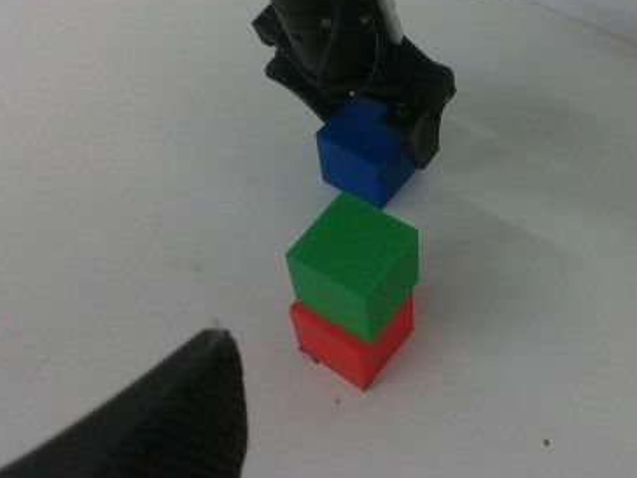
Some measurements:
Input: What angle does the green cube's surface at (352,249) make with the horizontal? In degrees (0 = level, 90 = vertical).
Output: 4 deg
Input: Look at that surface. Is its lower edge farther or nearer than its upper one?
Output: nearer
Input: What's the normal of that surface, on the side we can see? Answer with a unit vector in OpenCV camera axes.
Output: (-0.08, -0.54, -0.84)
